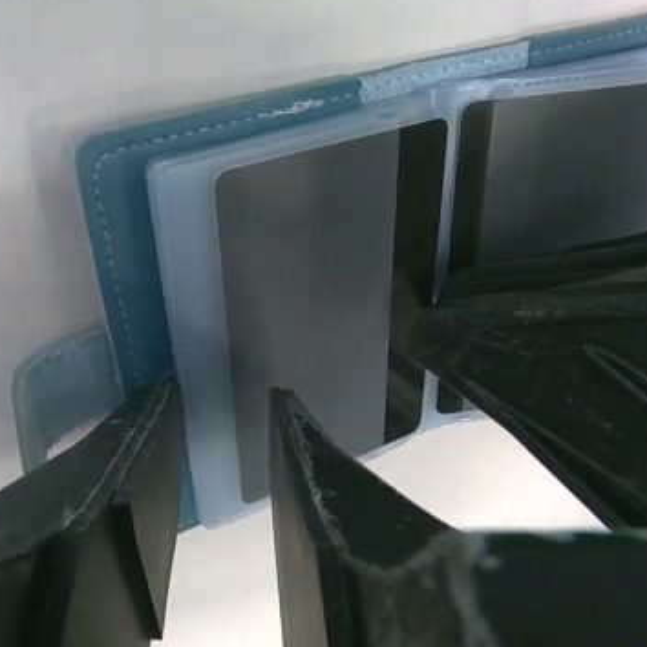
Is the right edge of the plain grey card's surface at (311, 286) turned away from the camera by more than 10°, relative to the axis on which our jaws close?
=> yes
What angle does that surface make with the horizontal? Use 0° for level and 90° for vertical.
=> 3°
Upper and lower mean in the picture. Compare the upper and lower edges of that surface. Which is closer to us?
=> upper
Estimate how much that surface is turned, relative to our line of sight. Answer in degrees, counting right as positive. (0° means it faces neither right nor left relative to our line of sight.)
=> 33
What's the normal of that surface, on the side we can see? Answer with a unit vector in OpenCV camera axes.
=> [0.50, 0.47, -0.72]
